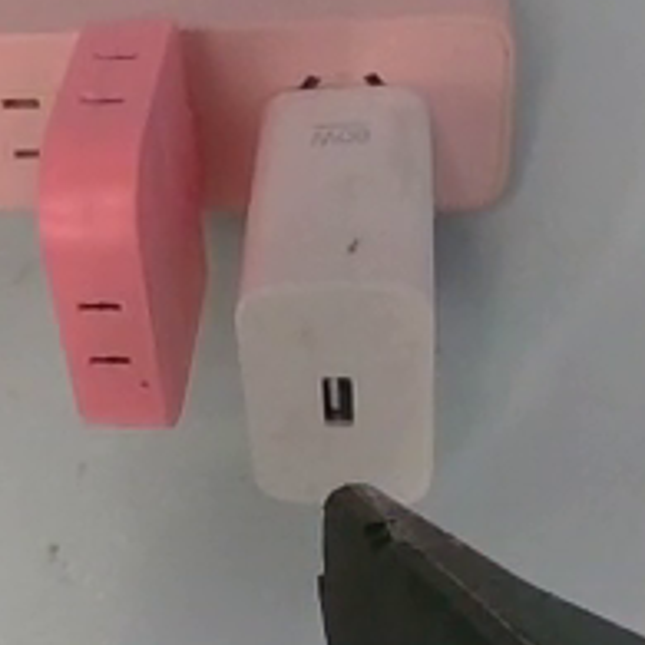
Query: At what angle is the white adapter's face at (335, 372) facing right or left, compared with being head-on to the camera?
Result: Right by 3°
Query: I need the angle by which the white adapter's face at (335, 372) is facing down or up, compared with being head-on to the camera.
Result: Down by 45°
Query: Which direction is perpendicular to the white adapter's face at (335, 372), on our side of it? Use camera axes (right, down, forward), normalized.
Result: (0.03, 0.68, -0.74)
